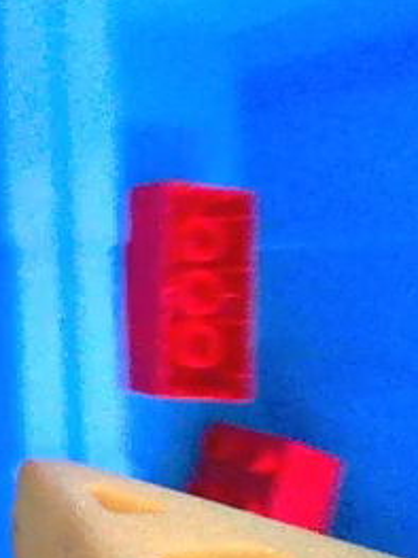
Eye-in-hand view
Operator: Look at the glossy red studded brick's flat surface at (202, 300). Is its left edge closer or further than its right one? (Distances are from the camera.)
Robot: closer
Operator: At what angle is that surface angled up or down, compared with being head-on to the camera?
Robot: 2° down
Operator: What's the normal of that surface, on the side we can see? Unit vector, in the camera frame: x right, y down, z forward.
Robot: [0.48, 0.01, -0.88]
